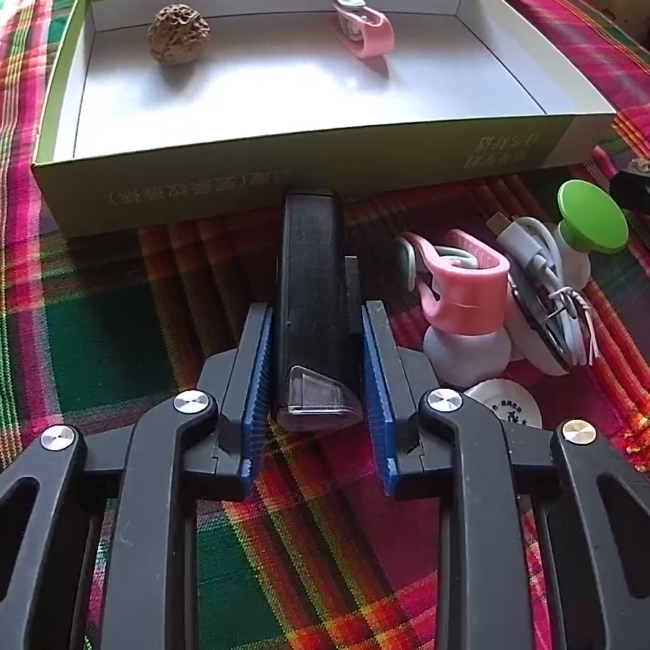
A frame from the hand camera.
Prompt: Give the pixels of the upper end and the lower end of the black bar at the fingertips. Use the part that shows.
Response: (311, 191) and (317, 432)

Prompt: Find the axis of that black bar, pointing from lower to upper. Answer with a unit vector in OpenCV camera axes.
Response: (-0.03, -0.91, 0.41)

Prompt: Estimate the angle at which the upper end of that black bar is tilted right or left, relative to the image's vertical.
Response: left by 1 deg

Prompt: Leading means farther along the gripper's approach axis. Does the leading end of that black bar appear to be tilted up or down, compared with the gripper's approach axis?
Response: up

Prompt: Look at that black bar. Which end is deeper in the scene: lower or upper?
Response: upper

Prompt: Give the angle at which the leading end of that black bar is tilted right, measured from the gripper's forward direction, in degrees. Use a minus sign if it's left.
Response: -1

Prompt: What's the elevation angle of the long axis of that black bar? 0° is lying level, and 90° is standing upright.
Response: 1 deg

